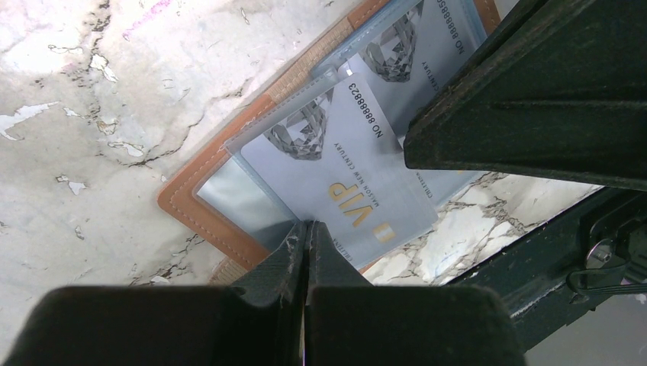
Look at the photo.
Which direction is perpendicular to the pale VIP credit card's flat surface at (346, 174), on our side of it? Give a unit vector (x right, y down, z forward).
(0.21, 0.42, -0.88)
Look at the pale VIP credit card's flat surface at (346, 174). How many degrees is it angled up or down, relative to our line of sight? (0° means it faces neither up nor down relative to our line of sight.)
down by 24°
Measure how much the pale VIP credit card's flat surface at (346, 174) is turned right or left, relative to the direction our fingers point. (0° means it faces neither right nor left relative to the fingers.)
right by 13°
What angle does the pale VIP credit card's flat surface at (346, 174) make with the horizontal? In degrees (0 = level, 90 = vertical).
9°
